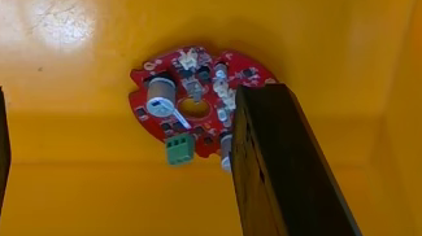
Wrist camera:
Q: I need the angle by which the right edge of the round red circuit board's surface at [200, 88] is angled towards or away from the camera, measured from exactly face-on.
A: away by 7°
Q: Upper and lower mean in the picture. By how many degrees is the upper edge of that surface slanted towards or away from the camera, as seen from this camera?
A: towards by 51°
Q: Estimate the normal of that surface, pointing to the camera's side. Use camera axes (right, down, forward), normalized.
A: x=0.08, y=0.80, z=-0.59
